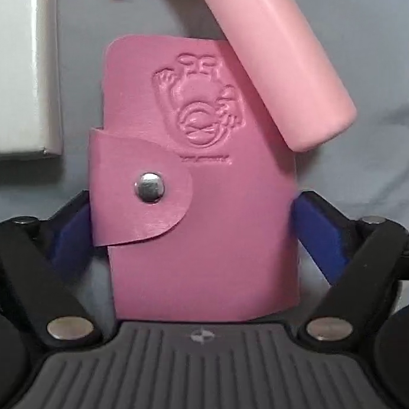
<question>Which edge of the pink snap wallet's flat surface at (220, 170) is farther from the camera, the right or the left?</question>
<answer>the right edge</answer>
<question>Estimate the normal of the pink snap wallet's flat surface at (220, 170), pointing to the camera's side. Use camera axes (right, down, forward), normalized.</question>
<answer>[0.20, 0.03, -0.98]</answer>
